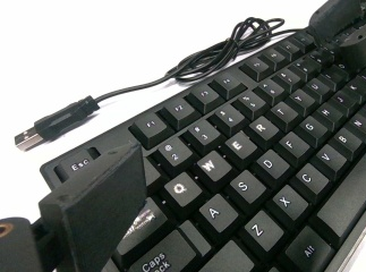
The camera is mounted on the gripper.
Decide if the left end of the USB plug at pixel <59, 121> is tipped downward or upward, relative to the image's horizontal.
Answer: Downward
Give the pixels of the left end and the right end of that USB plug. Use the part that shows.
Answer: <17, 145> and <95, 101>
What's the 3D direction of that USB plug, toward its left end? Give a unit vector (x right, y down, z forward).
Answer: x=-0.78, y=0.58, z=-0.23
